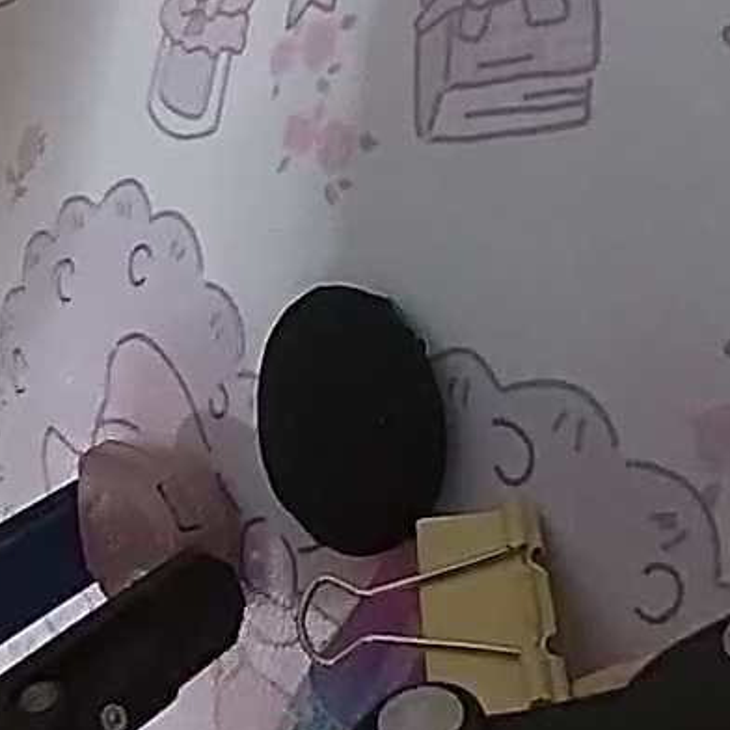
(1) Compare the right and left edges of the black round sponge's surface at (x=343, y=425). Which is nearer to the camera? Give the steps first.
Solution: Normal (right, down, forward): x=-0.68, y=0.05, z=-0.73
Result: right
